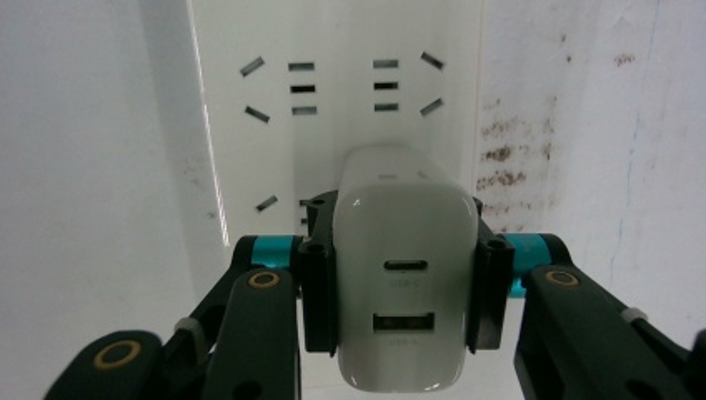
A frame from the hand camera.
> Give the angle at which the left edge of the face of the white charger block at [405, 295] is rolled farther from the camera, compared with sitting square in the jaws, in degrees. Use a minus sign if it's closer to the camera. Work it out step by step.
Normal (right, down, forward): [0.03, 0.26, -0.96]
Line between the fingertips: [1.00, 0.01, 0.01]
Result: -1
